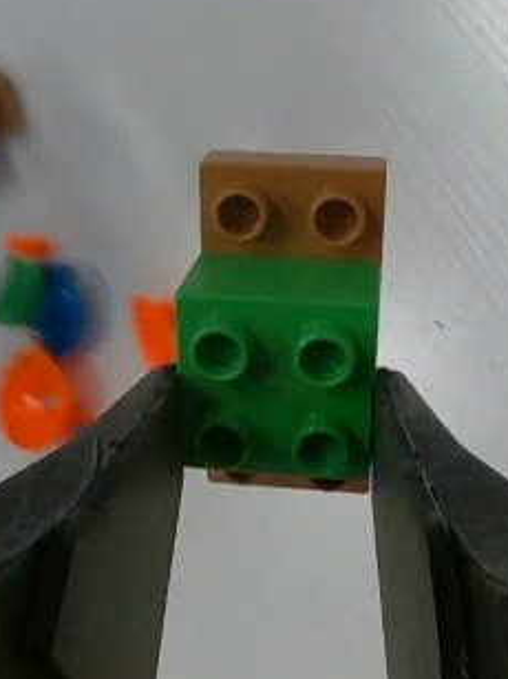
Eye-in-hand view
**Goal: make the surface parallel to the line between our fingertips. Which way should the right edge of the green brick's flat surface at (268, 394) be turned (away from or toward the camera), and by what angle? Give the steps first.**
Normal (right, down, forward): [-0.16, 0.36, -0.92]
Line between the fingertips: [1.00, 0.00, -0.07]
Result: turn it away from the camera by 5°

